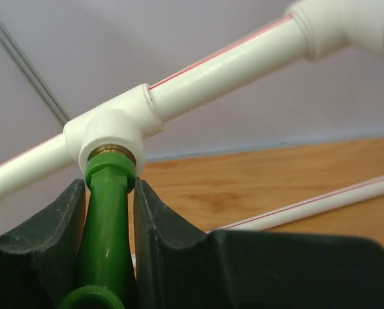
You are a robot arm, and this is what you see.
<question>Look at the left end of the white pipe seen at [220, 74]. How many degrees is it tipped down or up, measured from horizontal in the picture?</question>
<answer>Down by 27°</answer>
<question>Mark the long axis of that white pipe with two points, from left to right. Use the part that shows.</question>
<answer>[155, 107] and [302, 32]</answer>
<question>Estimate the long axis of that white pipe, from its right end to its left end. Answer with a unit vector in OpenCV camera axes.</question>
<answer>x=-0.91, y=0.41, z=0.08</answer>
